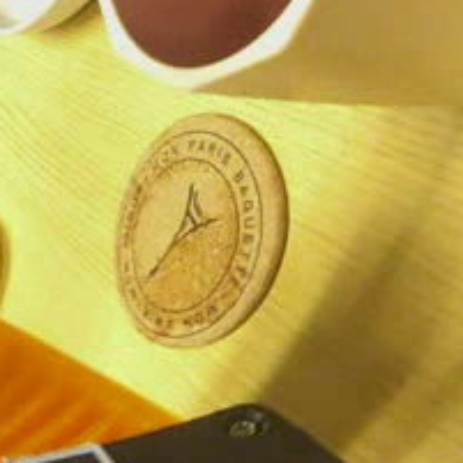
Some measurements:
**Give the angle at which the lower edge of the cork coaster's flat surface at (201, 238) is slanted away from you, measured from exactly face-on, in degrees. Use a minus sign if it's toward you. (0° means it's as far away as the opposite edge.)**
1

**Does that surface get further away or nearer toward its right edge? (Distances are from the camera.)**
Nearer.

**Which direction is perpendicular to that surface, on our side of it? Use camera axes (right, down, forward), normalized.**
(-0.68, 0.01, -0.73)

